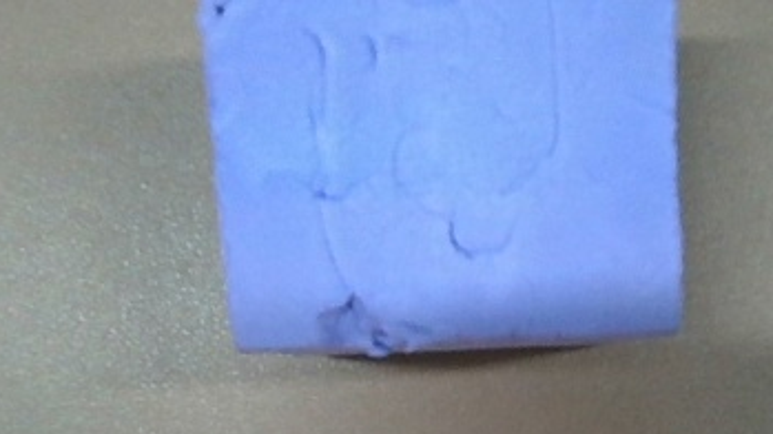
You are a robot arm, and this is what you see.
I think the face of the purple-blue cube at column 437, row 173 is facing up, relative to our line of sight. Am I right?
yes
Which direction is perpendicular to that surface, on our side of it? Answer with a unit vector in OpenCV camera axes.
[-0.10, -0.13, -0.99]
